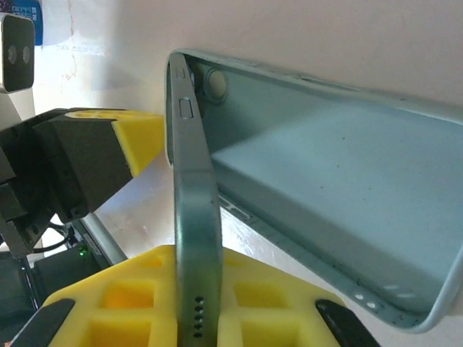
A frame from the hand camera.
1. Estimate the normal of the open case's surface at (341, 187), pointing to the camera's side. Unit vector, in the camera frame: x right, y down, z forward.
[-0.72, 0.24, -0.65]
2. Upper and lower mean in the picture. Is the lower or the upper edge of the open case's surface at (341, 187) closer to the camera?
the upper edge
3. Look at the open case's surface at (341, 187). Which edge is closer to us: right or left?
the right edge
